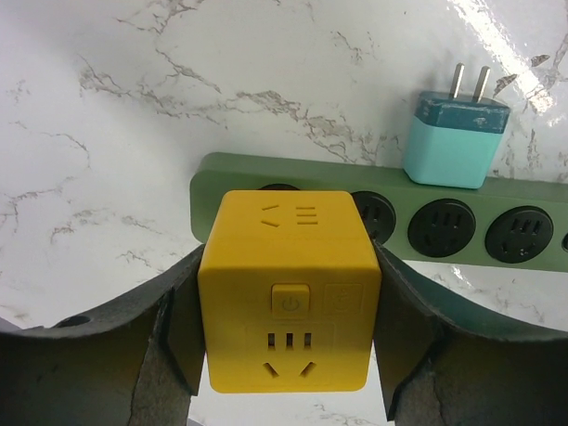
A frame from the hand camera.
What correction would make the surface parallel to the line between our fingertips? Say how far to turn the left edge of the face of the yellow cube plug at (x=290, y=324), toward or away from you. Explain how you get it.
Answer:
Normal (right, down, forward): x=0.02, y=0.41, z=-0.91
Line between the fingertips: x=1.00, y=0.00, z=-0.04
Result: Turn it away from me by 3 deg
